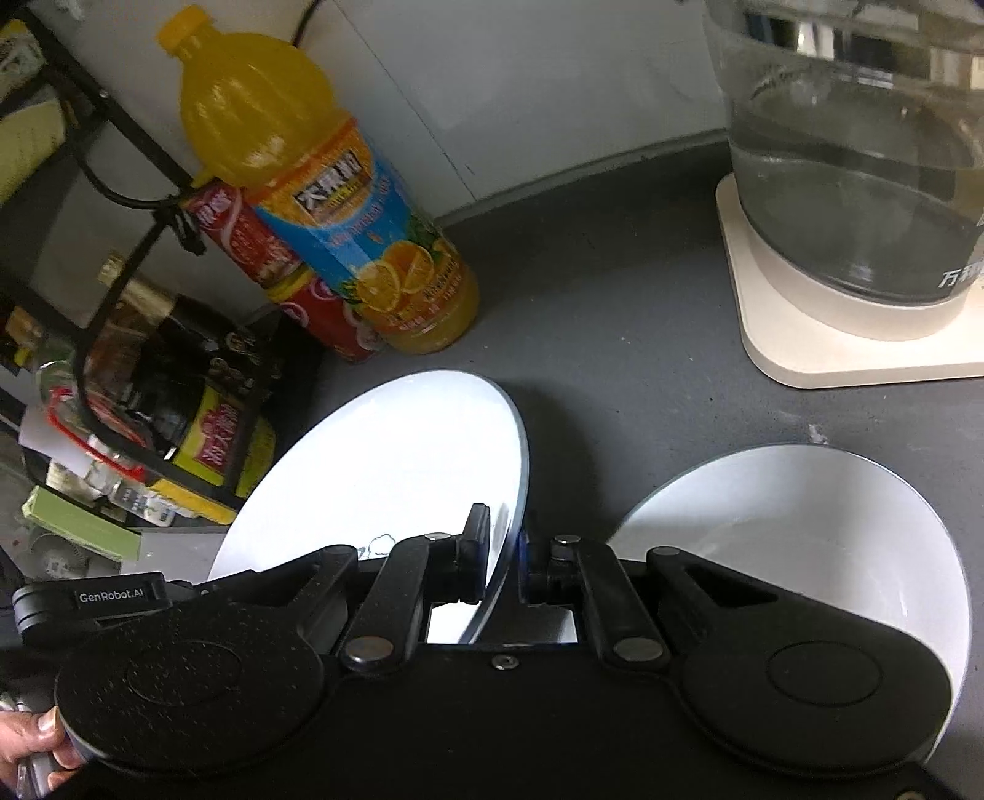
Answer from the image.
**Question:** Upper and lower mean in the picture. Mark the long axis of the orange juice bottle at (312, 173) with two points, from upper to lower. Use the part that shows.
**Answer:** (176, 14) and (454, 340)

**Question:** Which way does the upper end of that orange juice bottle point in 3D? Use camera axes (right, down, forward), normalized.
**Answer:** [-0.47, -0.53, -0.70]

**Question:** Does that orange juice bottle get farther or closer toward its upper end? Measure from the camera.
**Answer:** Closer.

